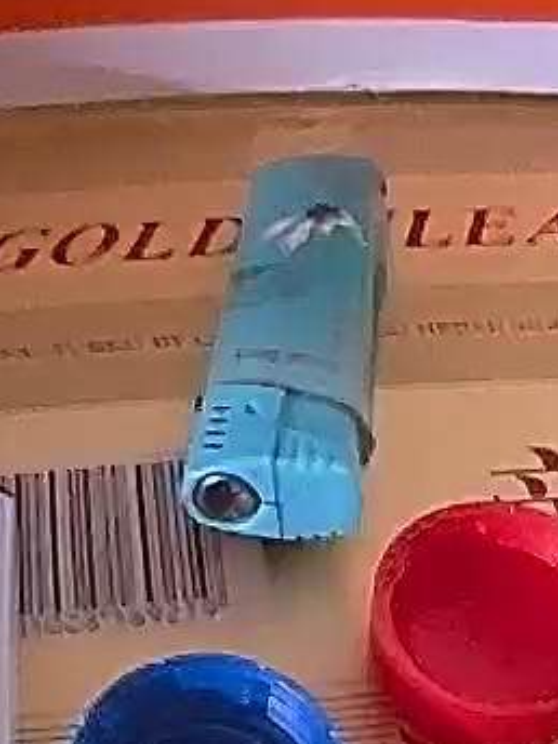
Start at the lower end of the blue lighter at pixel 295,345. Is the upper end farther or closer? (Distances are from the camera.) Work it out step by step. Ends: upper 324,152; lower 268,538
Axis, lower to upper (right, down, forward): (0.09, -0.61, 0.79)
Result: Farther.
